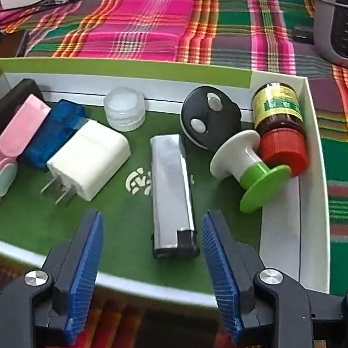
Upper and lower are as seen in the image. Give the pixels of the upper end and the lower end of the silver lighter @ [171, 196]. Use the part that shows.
[167, 134] and [176, 258]
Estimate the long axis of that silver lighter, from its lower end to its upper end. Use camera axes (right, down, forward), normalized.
x=-0.07, y=-0.81, z=0.58
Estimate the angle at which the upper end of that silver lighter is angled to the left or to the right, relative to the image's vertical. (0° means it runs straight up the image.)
to the left by 4 degrees
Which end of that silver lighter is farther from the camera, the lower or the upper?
the upper end
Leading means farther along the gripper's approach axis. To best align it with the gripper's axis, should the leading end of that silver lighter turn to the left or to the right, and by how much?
turn it to the right by 2 degrees
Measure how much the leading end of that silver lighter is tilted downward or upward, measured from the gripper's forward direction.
upward by 34 degrees
